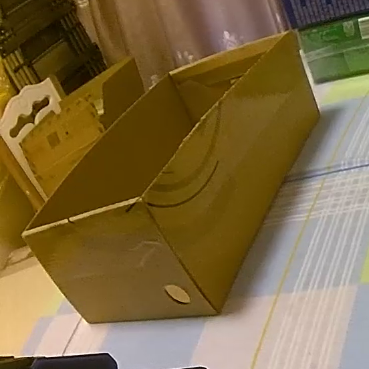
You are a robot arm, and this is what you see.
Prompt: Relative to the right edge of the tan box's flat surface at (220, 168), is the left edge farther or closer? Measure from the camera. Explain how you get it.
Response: Normal (right, down, forward): [0.74, -0.14, -0.65]
Result: closer

